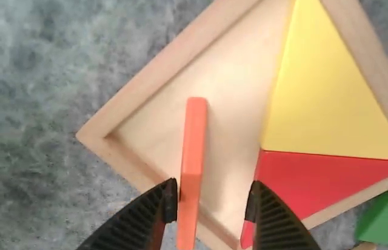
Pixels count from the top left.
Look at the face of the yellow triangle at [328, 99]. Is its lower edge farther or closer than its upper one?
Farther
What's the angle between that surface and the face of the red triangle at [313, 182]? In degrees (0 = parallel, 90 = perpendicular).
2 deg
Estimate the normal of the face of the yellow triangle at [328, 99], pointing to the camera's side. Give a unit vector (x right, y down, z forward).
x=-0.04, y=0.40, z=-0.92
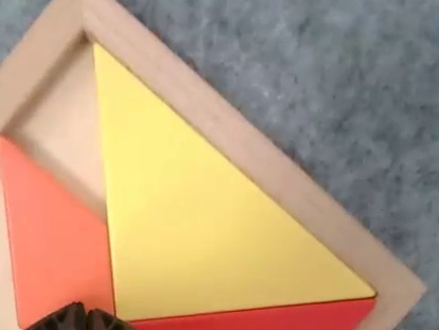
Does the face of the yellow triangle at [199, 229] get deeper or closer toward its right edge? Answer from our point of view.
Deeper
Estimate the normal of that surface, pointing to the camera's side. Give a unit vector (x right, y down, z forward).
x=0.22, y=-0.04, z=-0.97
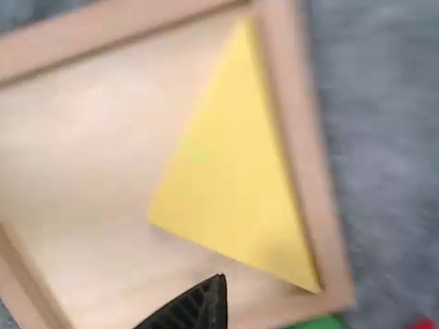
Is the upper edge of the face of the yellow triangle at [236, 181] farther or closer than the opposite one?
Closer
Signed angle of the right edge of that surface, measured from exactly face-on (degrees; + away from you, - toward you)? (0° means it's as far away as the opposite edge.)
-2
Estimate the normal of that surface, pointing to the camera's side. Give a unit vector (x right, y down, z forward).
x=-0.08, y=0.21, z=-0.98
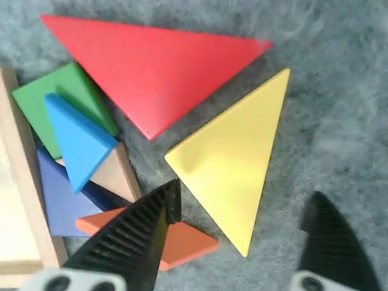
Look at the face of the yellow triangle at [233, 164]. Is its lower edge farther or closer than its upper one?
Farther
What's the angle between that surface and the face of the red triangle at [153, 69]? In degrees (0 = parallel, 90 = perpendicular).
3 deg
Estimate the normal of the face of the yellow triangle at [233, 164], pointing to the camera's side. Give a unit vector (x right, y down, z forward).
x=-0.10, y=0.31, z=-0.95
